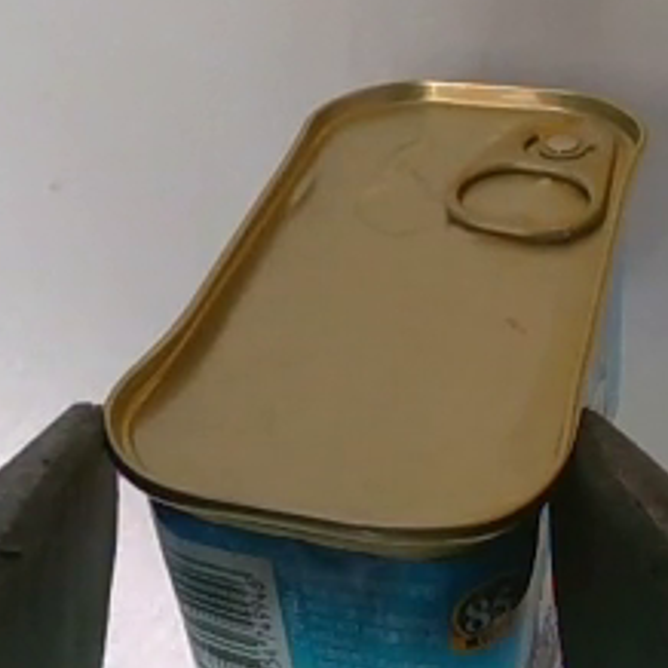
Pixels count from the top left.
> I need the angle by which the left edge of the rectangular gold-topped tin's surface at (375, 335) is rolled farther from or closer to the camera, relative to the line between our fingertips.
farther from the camera by 5 deg
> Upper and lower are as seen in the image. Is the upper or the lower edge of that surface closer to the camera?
the lower edge
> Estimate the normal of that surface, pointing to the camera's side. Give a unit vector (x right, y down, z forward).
[-0.10, -0.76, -0.65]
